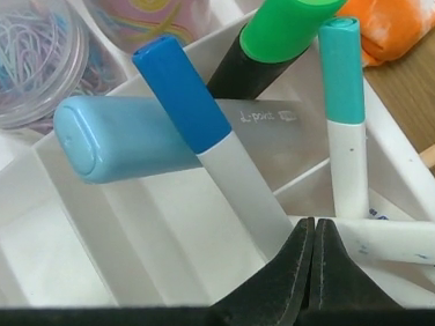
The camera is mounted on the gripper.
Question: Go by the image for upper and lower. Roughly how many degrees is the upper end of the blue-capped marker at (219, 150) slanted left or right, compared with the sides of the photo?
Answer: 33 deg left

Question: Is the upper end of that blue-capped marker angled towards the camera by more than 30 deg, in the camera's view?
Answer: No

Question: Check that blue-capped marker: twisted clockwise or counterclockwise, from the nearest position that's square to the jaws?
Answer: Counterclockwise

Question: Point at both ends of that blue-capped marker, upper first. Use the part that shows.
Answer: (149, 43) and (284, 250)

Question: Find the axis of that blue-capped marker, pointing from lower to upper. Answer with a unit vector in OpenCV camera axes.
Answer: (-0.51, -0.79, -0.36)

